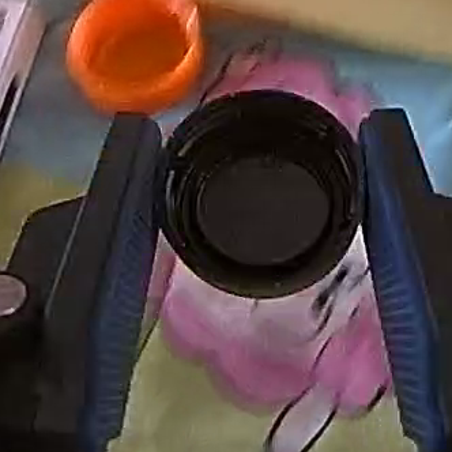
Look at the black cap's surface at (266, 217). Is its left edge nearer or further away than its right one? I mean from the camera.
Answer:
Further away.
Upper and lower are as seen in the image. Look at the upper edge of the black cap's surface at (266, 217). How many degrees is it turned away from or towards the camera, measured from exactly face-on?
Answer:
Away by 1°.
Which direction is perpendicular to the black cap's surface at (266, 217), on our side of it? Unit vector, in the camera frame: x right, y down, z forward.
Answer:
(-0.22, 0.00, -0.98)
